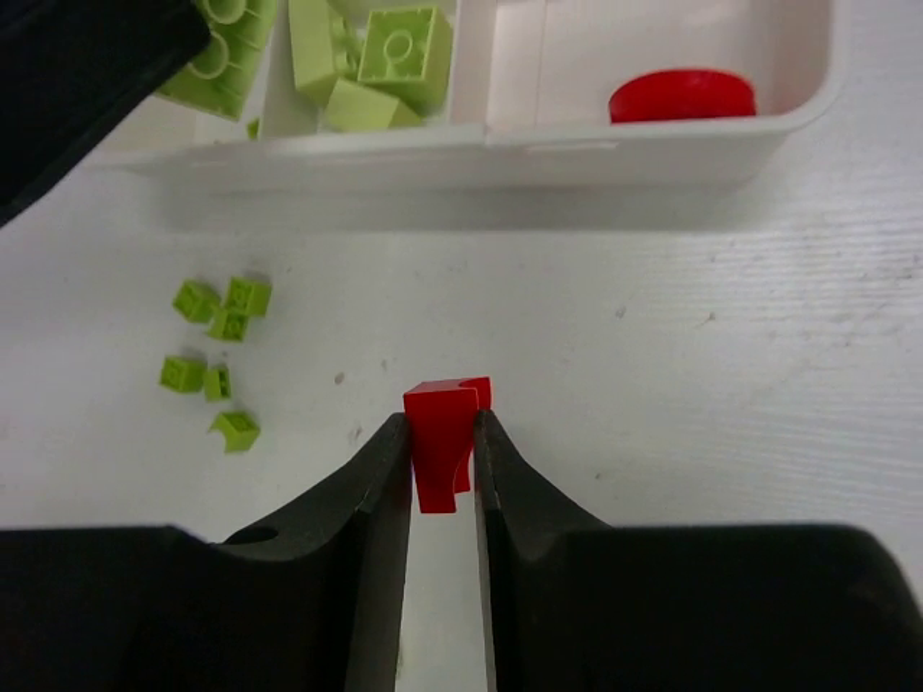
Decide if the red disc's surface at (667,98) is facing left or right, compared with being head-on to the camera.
left

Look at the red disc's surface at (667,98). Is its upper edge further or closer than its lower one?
closer

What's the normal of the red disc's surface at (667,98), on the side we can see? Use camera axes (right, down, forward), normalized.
(-0.43, 0.77, -0.46)

